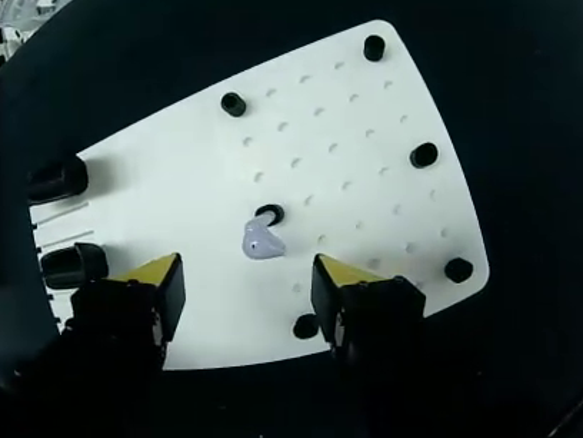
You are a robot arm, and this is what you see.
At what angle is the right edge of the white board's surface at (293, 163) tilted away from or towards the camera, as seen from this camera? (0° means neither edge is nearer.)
Towards the camera by 8°
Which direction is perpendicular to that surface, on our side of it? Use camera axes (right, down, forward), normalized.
x=-0.15, y=0.06, z=-0.99
